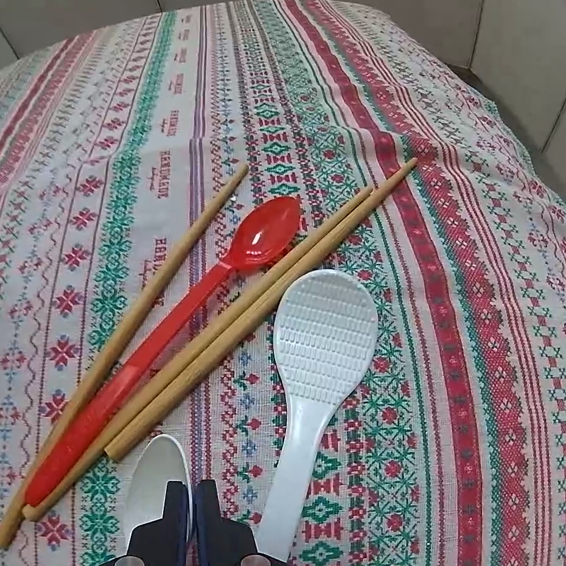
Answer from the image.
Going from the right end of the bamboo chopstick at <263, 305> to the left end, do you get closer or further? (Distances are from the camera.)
closer

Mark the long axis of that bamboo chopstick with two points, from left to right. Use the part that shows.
<110, 457> and <416, 159>

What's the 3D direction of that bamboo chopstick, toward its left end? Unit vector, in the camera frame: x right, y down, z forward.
(-0.65, 0.63, -0.41)

